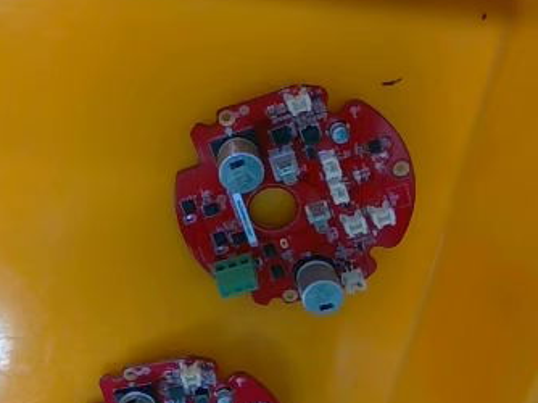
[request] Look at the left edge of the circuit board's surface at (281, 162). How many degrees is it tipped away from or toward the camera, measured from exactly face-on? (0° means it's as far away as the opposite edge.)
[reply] toward by 9°
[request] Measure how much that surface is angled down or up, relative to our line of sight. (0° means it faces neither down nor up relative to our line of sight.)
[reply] down by 25°
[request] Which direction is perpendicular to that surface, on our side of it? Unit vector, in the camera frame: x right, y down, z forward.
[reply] [0.12, 0.48, -0.87]
